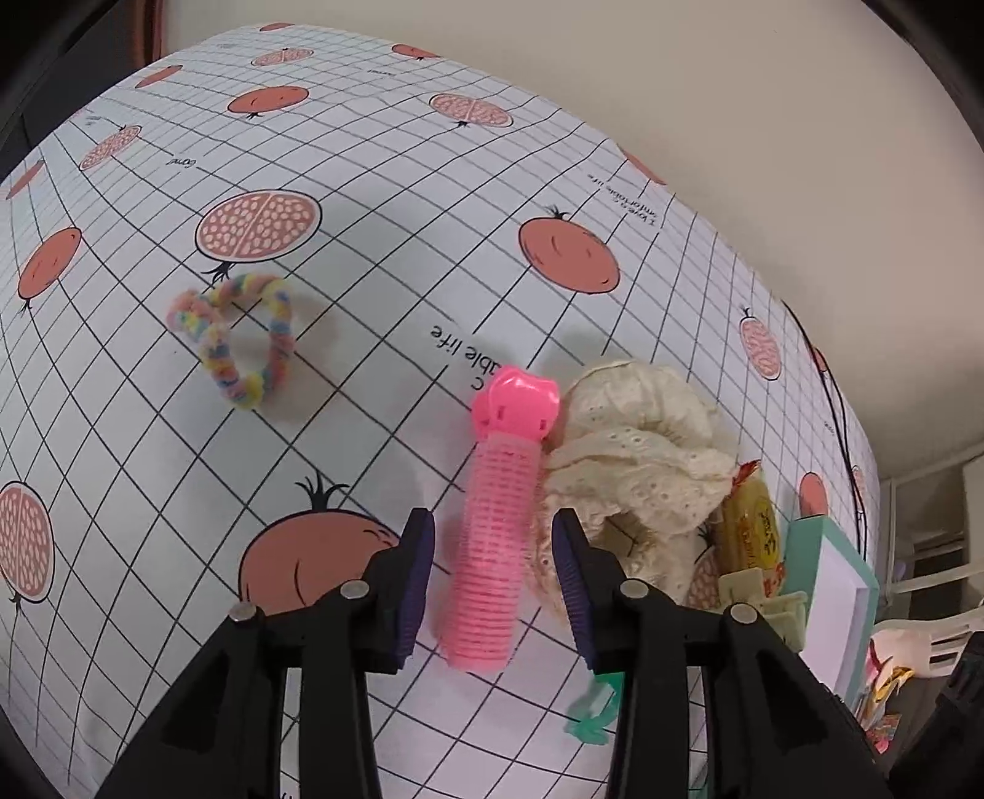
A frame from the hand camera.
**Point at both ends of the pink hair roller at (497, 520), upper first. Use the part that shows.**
(522, 368) and (470, 671)

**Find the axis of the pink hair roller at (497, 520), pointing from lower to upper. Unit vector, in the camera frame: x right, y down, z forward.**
x=0.17, y=-0.92, z=0.35

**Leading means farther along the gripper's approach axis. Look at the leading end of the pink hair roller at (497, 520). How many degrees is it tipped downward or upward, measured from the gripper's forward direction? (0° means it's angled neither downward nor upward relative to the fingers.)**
Up by 58°

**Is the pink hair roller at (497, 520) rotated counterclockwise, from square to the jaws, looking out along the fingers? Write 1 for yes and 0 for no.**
0

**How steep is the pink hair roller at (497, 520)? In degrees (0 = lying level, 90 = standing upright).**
4°

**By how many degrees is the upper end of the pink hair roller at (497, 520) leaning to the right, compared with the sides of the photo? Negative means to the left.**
10

